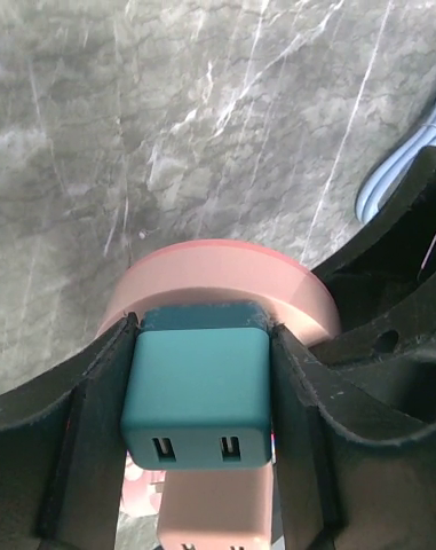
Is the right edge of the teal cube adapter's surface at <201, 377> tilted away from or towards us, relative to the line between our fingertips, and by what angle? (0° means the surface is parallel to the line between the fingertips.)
towards by 4°

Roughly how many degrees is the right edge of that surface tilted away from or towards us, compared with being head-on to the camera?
towards by 7°

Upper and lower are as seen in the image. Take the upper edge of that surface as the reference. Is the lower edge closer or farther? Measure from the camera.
closer

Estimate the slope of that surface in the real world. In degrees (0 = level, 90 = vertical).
80°

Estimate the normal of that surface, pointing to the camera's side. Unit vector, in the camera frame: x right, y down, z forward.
(-0.08, -0.73, -0.68)

